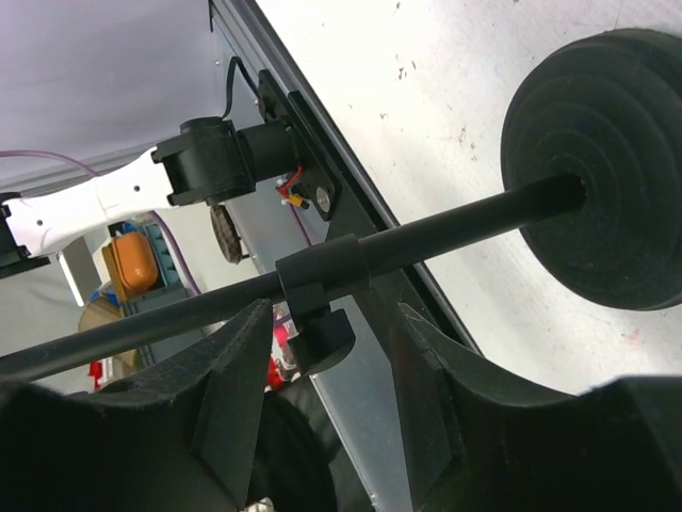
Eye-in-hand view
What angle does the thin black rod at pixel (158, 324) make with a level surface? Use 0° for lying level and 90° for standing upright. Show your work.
Ends: left (1, 377); right (279, 283)
Axis, right to left (right, down, forward): x=-0.94, y=0.32, z=-0.09
Up: x=-0.86, y=0.35, z=-0.37
Result: 73°.
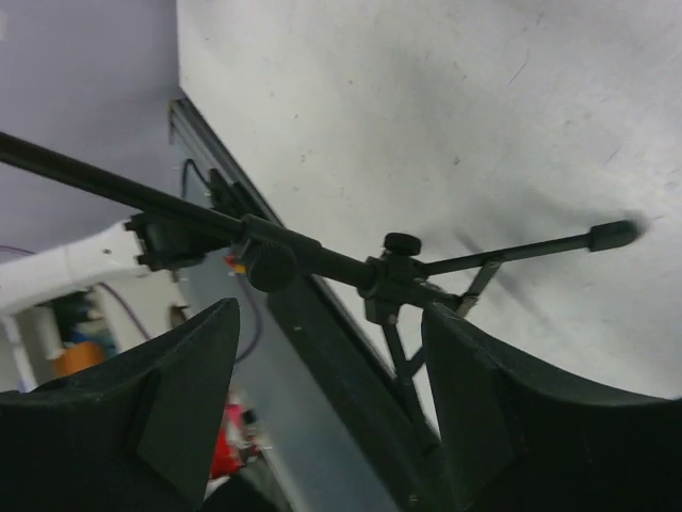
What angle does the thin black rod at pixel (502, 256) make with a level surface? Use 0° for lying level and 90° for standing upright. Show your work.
Ends: left (423, 270); right (591, 240)
Axis, right to left (right, down, forward): x=-0.91, y=0.19, z=0.38
Up: x=-0.80, y=0.29, z=-0.52
Result: 36°.
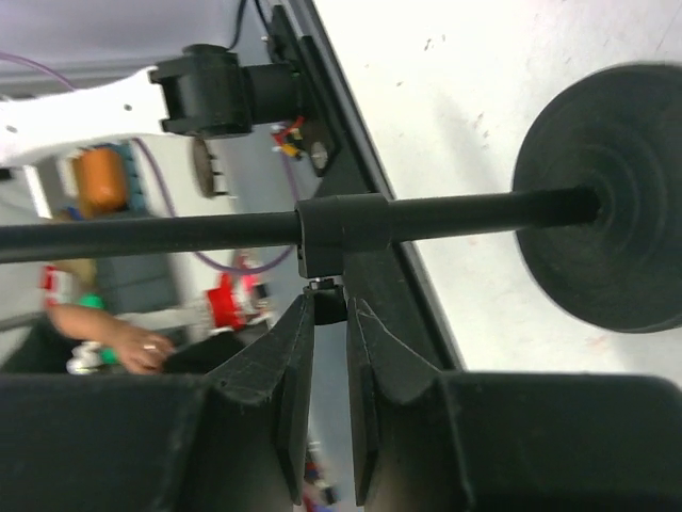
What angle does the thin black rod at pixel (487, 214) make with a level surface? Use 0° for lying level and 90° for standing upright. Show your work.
Ends: left (390, 222); right (599, 205)
Axis, right to left (right, down, forward): x=-0.93, y=0.10, z=-0.34
Up: x=-0.89, y=0.24, z=-0.40
Result: 81°.
